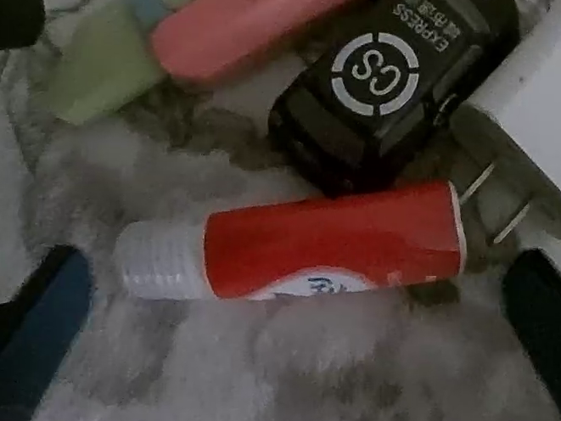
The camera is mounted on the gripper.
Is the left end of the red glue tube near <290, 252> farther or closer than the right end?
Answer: farther
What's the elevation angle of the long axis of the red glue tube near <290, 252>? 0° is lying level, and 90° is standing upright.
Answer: 8 degrees
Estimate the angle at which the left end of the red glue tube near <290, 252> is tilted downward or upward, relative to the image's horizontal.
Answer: down by 7 degrees
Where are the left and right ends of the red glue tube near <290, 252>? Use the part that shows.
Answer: <116, 268> and <463, 225>
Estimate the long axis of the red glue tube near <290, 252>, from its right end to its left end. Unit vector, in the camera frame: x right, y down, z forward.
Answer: x=-0.97, y=0.14, z=0.21
